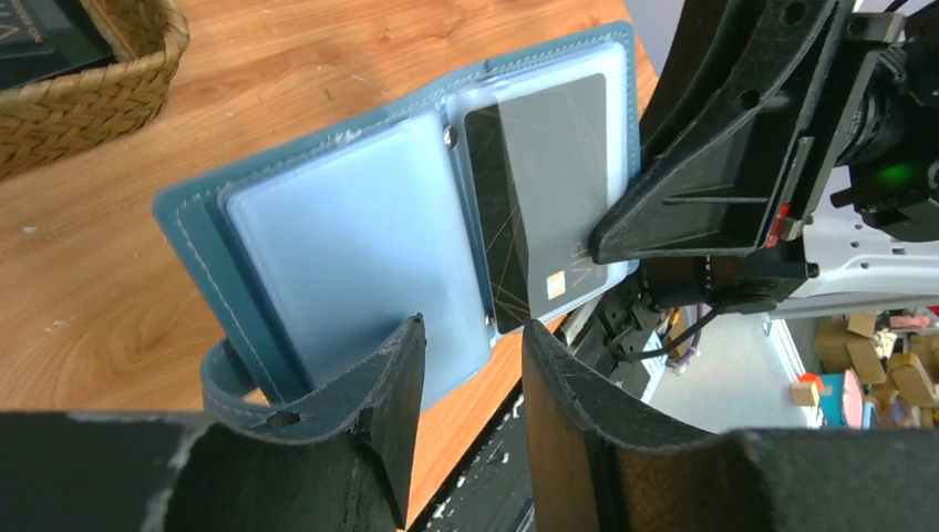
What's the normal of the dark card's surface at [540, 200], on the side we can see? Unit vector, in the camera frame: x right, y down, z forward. x=0.39, y=0.43, z=-0.81
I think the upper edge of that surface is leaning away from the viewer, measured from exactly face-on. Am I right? no
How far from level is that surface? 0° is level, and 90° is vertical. 39 degrees
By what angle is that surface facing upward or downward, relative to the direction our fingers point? 23 degrees up
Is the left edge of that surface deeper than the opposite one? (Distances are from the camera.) no
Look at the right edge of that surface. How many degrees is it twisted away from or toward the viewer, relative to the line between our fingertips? 24 degrees away
